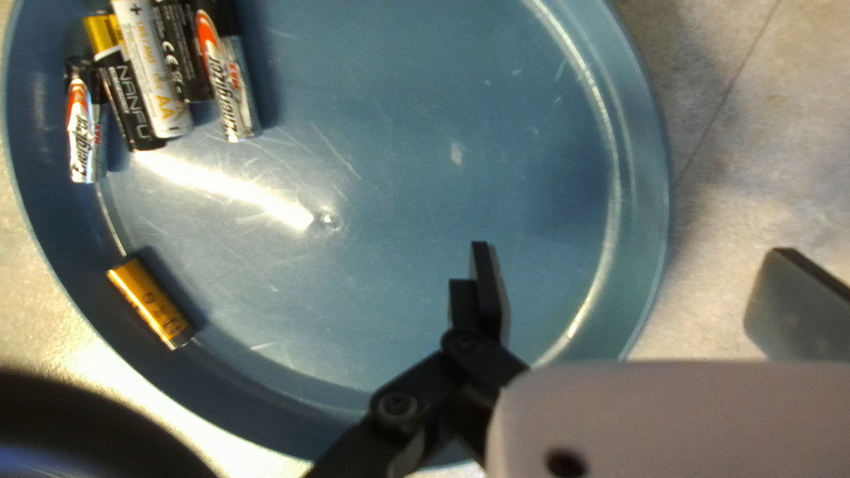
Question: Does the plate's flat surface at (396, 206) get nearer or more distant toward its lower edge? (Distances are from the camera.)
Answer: more distant

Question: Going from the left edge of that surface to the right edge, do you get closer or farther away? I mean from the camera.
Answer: closer

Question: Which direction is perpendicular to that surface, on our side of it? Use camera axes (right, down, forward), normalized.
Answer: [-0.15, 0.44, -0.88]

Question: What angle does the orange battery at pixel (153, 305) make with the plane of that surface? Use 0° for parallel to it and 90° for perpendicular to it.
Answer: 0 degrees

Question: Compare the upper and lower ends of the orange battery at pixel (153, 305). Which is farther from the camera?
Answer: the lower end

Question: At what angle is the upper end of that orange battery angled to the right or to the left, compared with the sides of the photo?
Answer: 39 degrees to the left

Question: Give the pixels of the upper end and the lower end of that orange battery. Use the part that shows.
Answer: (120, 264) and (184, 344)

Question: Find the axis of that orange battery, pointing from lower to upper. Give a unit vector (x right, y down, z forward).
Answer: [-0.44, -0.83, -0.34]

